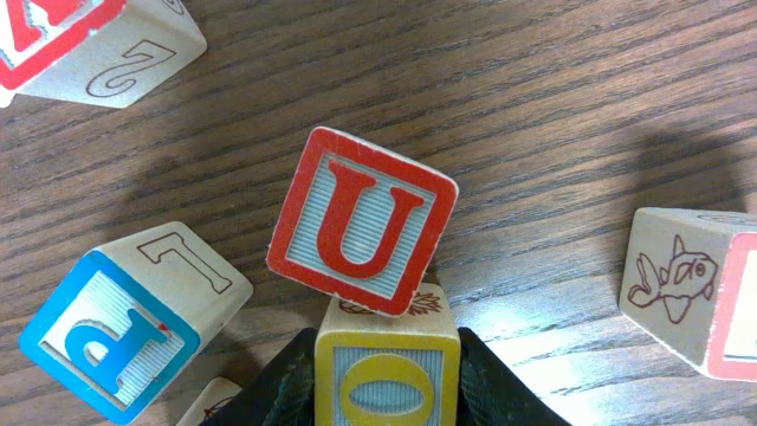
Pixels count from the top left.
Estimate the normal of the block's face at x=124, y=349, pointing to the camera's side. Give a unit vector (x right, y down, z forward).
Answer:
x=-0.02, y=0.17, z=-0.99
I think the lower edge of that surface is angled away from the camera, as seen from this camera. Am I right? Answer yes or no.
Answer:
yes
